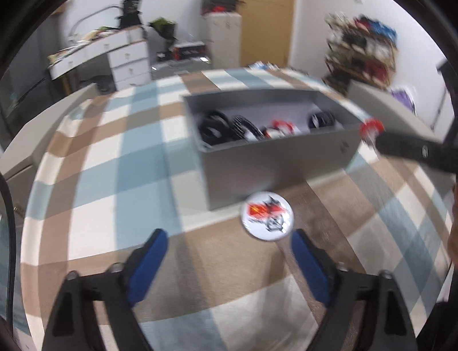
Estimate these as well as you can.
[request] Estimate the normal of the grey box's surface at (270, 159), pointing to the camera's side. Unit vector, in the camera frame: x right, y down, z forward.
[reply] (0.31, 0.70, -0.65)
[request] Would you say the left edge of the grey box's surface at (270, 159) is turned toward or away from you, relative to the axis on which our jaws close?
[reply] toward
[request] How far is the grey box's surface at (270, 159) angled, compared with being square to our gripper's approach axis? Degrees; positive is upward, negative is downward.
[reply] -35
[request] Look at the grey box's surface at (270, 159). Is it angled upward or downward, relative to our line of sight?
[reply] down
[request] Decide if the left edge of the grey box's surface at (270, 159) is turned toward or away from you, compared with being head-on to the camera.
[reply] toward
